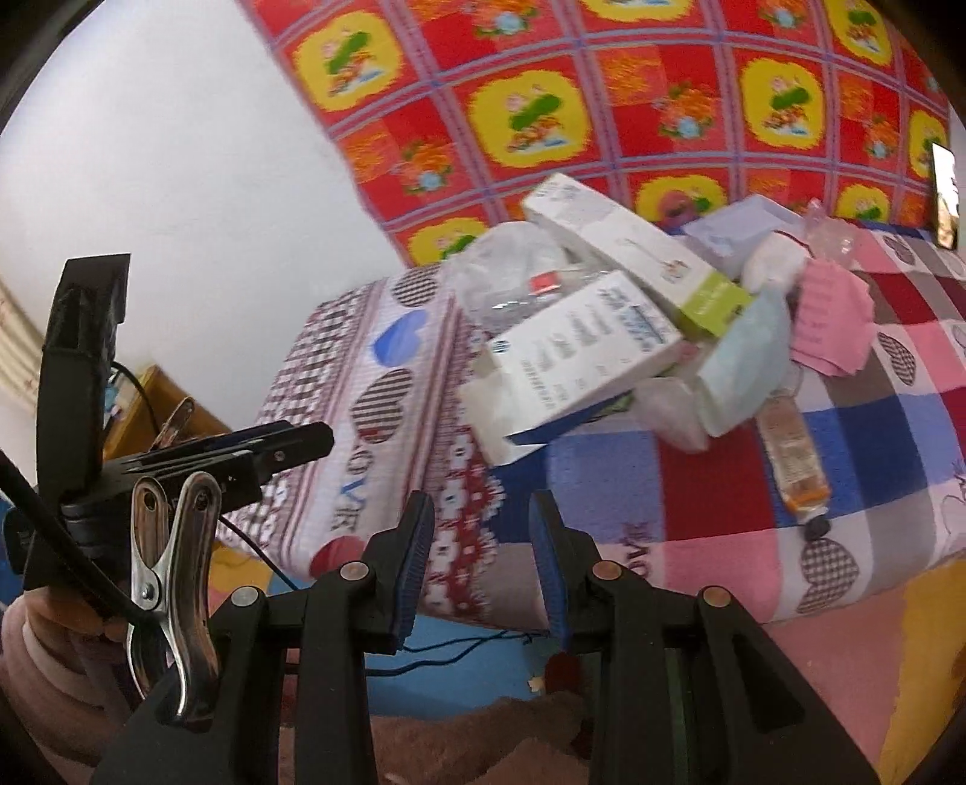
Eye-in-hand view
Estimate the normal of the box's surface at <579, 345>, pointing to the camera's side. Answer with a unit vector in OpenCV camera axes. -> (-0.39, -0.38, -0.84)
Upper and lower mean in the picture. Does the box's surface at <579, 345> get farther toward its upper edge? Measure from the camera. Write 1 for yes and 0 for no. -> 1
